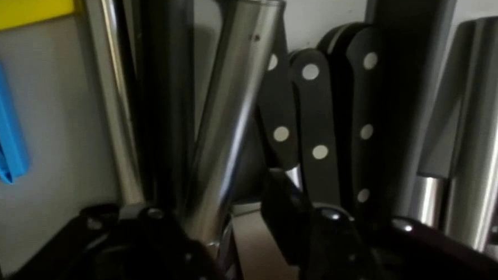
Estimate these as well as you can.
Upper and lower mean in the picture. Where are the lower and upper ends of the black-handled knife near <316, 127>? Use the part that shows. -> <325, 206> and <307, 48>
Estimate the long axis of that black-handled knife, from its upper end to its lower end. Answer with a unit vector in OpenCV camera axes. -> [0.15, 0.93, 0.32]
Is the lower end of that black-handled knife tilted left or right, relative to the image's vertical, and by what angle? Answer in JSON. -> {"direction": "right", "degrees": 6}
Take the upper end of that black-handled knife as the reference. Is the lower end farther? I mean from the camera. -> yes
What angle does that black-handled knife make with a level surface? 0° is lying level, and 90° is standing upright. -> 5°
